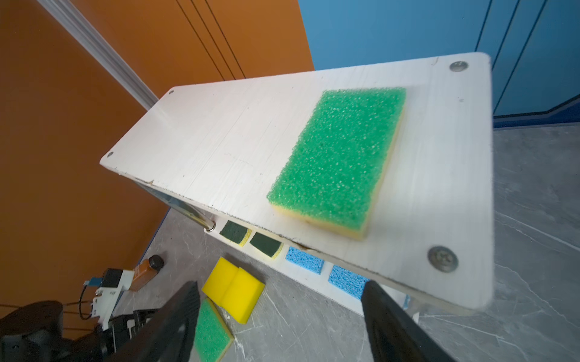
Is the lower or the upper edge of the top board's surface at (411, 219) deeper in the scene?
Upper

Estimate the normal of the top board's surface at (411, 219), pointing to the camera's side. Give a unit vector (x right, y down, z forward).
(-0.34, -0.57, -0.75)

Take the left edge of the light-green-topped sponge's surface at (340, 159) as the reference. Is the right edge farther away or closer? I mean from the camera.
Closer

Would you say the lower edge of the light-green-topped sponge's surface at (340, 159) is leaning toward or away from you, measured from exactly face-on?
Toward

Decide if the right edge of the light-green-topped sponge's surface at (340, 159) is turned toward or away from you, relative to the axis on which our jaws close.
Toward

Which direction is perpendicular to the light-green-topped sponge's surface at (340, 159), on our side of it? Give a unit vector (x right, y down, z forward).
(-0.36, -0.56, -0.75)

